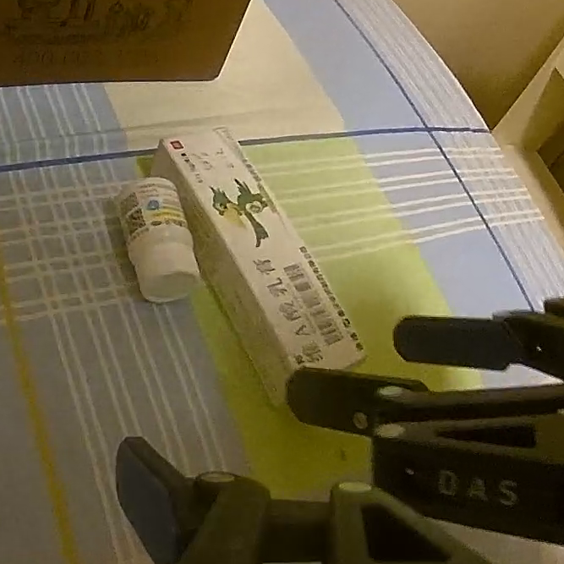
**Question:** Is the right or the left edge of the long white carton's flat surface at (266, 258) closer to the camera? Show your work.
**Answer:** Normal (right, down, forward): (0.42, -0.52, -0.74)
Result: the left edge

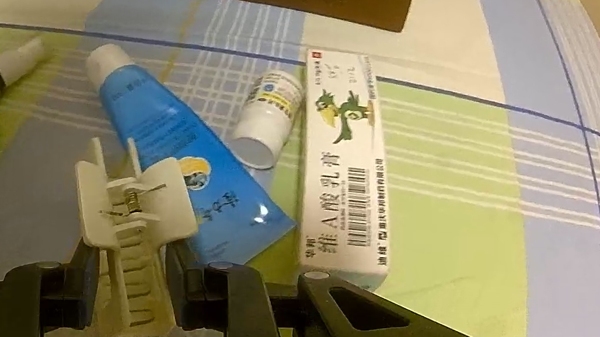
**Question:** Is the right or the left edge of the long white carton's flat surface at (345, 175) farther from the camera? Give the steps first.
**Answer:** Normal (right, down, forward): (0.15, -0.56, -0.82)
Result: the right edge

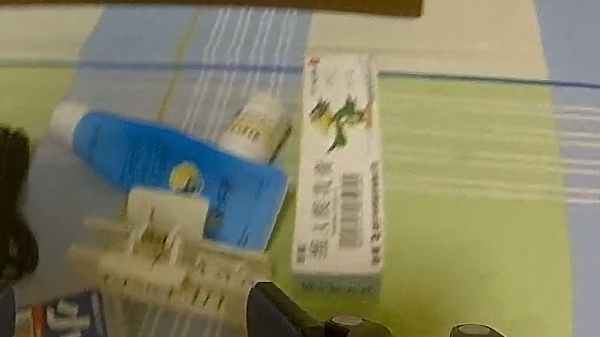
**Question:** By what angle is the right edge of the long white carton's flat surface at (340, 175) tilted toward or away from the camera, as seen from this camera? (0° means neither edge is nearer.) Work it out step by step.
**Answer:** Normal (right, down, forward): (-0.07, -0.59, -0.80)
Result: toward the camera by 1 deg

